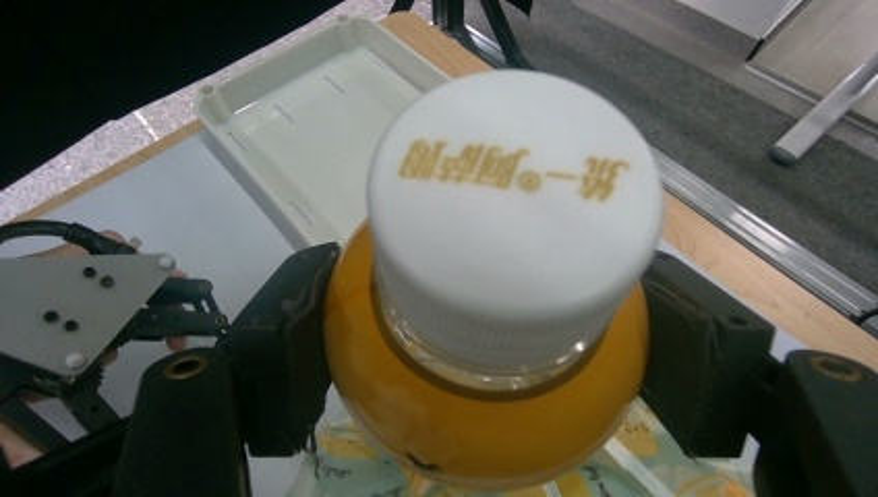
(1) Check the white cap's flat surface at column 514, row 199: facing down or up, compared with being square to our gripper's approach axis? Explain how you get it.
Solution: Normal (right, down, forward): (-0.02, -0.38, -0.93)
Fingers: (-0.01, -0.31, 0.95)
Result: Up.
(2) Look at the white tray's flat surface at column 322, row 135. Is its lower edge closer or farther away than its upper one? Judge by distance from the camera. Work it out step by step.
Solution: Normal (right, down, forward): (-0.01, -0.47, -0.88)
Result: Closer.
